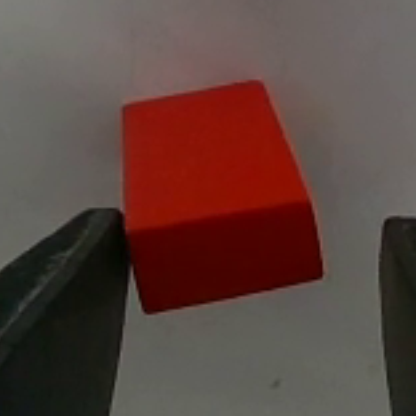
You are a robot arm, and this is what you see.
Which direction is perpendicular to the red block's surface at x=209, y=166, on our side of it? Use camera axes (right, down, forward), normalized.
x=-0.13, y=-0.89, z=-0.44

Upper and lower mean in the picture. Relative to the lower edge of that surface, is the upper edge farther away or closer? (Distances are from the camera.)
Farther away

